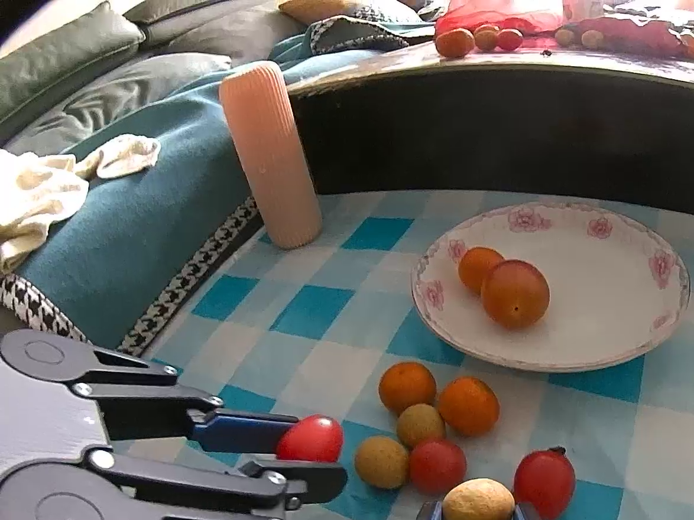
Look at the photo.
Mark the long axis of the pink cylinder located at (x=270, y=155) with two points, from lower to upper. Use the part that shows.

(x=298, y=246) and (x=247, y=65)

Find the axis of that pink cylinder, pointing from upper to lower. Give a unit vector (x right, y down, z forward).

x=0.23, y=0.82, z=0.53

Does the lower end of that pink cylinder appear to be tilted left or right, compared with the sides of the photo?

Right.

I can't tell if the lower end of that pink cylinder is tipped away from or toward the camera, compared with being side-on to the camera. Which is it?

Away.

